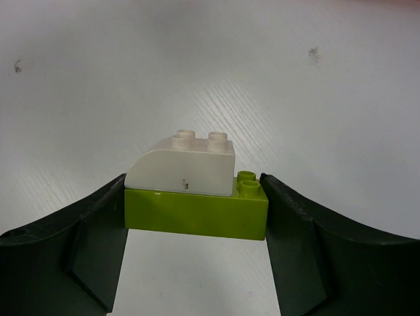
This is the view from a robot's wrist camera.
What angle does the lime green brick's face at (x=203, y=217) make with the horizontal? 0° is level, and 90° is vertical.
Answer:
29°.
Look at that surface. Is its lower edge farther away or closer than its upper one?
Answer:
Farther away.
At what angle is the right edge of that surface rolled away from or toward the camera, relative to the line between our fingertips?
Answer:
Toward the camera by 4°.
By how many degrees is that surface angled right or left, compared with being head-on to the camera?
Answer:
Left by 4°.
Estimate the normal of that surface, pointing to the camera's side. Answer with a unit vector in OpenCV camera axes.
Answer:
x=-0.04, y=0.30, z=-0.95
